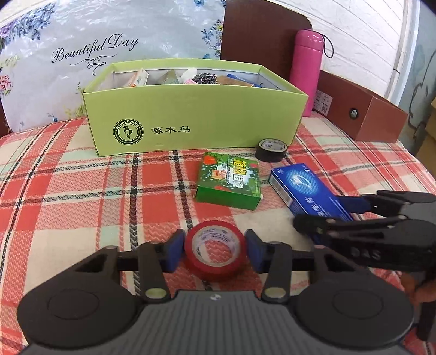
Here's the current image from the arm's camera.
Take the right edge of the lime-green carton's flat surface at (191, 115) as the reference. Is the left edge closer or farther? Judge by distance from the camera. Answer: Closer.
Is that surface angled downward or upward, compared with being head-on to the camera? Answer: Down.
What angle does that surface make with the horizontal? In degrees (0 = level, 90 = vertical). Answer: 88°.
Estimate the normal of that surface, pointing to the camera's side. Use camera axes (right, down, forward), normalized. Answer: [0.23, 0.70, -0.67]
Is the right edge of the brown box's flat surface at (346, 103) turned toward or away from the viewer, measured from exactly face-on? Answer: Toward.
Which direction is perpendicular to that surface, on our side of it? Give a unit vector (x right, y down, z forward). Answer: [-0.94, 0.13, -0.31]
